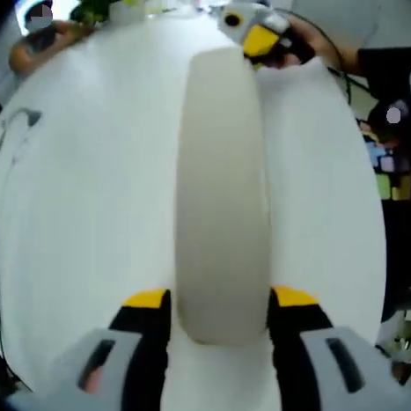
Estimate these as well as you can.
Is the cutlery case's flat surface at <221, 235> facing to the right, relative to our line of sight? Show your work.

Normal (right, down, forward): (-0.28, -0.13, -0.95)
Result: Nope

